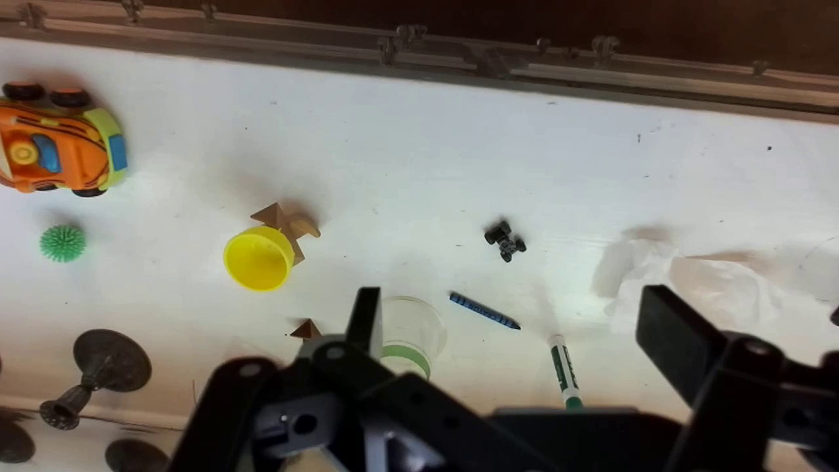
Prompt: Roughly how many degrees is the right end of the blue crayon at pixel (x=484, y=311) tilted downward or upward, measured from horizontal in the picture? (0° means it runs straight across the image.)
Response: 25 deg downward

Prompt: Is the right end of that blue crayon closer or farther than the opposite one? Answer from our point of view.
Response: farther

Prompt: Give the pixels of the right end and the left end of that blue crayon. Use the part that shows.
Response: (x=520, y=328) and (x=449, y=294)

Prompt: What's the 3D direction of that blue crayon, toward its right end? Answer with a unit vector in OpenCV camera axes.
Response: (0.89, 0.43, 0.11)

